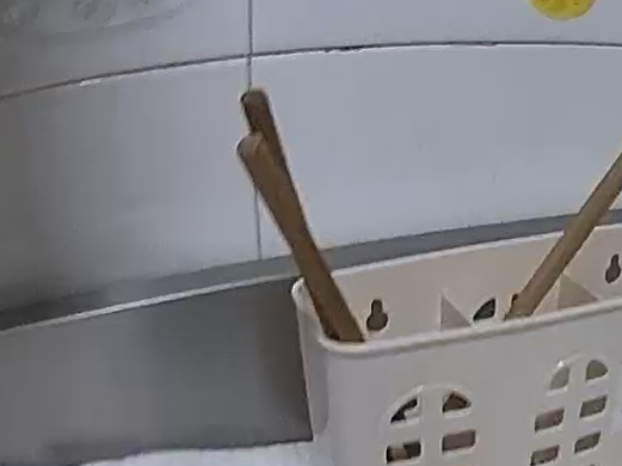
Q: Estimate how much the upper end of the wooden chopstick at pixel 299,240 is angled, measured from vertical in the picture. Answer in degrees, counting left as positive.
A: 25
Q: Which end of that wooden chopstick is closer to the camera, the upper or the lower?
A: upper
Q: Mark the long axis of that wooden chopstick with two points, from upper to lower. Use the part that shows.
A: 250,132 and 351,347
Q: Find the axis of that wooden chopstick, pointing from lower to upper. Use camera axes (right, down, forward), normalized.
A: [-0.30, -0.65, -0.69]
